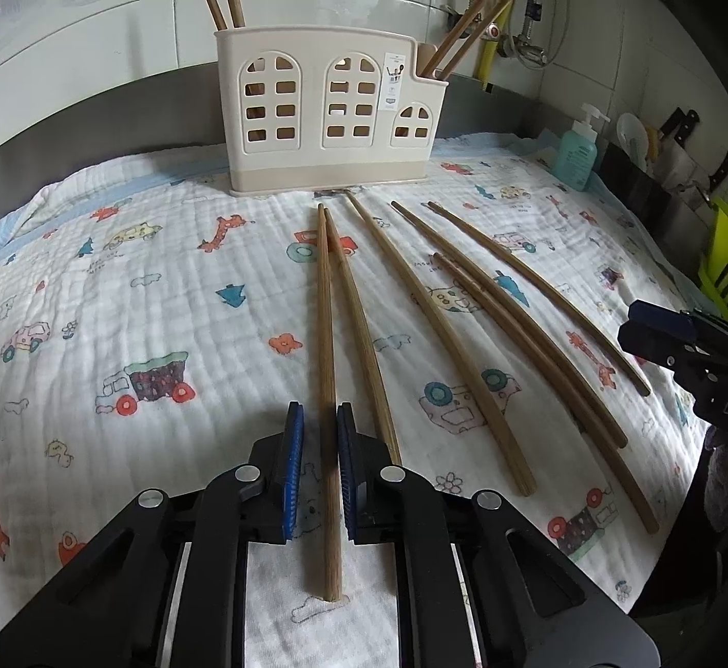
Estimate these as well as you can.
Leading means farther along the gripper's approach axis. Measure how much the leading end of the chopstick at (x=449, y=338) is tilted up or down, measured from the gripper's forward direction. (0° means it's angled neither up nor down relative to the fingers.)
up by 38°
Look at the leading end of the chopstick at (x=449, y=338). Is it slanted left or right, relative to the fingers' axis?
left
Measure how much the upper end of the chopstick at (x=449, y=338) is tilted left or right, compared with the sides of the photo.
left by 32°
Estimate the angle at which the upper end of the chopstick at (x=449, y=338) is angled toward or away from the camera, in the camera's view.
away from the camera by 32°
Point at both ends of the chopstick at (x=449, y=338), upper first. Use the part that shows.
(x=345, y=192) and (x=531, y=494)
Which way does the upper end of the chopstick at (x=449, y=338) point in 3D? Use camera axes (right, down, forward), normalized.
(-0.38, -0.77, 0.51)
